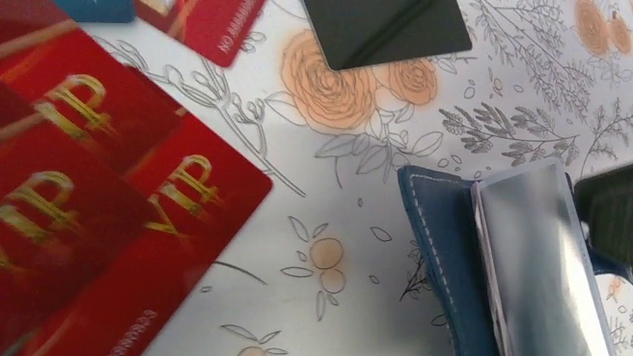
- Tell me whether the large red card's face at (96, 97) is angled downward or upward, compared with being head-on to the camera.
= upward
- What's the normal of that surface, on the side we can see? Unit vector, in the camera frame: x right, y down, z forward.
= x=0.44, y=-0.23, z=-0.87
